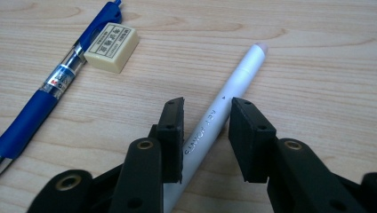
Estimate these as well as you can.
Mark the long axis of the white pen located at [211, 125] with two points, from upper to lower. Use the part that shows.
[261, 42] and [160, 210]
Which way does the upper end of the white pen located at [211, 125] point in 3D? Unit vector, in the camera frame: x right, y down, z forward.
x=0.52, y=-0.77, z=0.35
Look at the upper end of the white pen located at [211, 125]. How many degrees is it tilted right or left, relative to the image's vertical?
31 degrees right
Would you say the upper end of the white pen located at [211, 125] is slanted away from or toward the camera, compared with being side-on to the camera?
away
